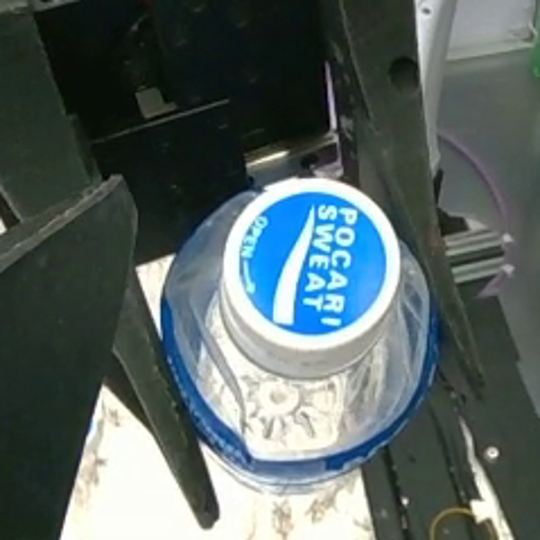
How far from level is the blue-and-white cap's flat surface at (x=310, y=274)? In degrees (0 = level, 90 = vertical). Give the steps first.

Normal (right, down, forward): x=0.01, y=-0.32, z=-0.95
Up: x=-0.10, y=-0.56, z=-0.82
Result: 17 degrees.

